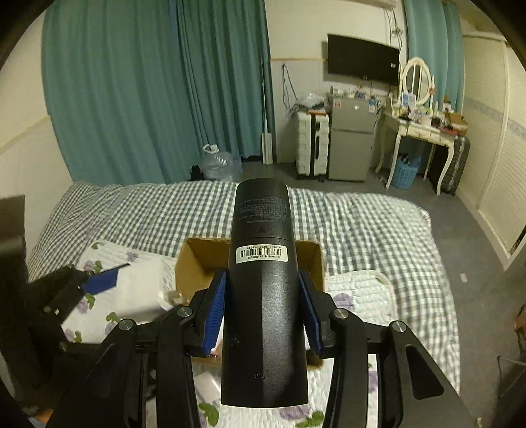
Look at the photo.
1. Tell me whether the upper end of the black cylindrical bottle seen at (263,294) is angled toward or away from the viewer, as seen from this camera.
Away.
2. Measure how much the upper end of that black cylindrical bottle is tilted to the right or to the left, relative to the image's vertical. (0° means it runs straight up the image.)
1° left.
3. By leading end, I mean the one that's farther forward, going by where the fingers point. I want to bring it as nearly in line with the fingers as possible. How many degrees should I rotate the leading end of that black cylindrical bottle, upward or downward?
Turn it 38° down.
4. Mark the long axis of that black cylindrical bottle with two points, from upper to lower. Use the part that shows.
(261,178) and (264,408)
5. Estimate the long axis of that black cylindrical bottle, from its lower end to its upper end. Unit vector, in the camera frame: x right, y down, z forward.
[-0.01, -0.77, 0.64]
